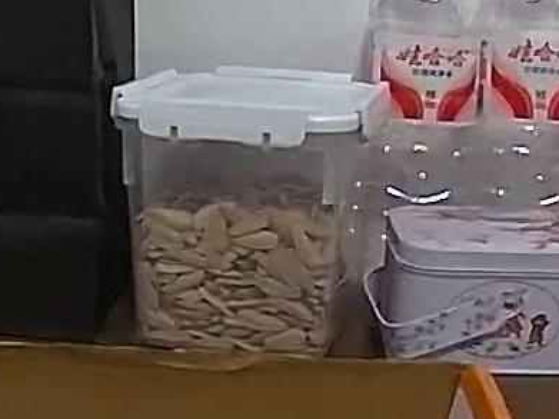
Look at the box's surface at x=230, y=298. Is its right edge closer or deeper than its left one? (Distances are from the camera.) closer
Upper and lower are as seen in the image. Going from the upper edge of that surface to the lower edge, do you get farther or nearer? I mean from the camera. farther
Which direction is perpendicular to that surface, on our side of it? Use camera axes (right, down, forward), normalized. x=-0.17, y=0.25, z=-0.95
